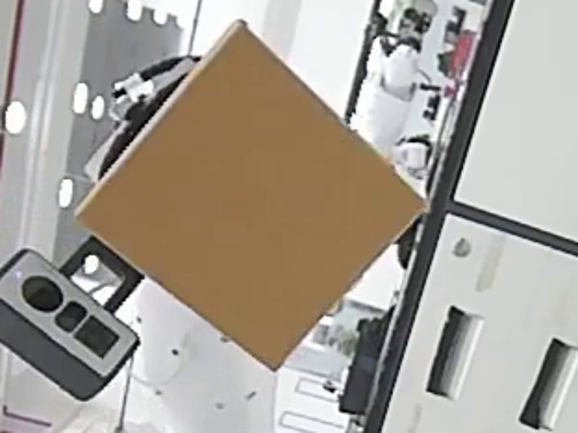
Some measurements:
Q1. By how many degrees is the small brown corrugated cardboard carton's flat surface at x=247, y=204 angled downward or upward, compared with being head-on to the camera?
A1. 7 degrees down

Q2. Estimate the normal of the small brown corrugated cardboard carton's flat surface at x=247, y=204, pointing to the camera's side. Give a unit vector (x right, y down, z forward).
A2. (0.07, 0.13, -0.99)

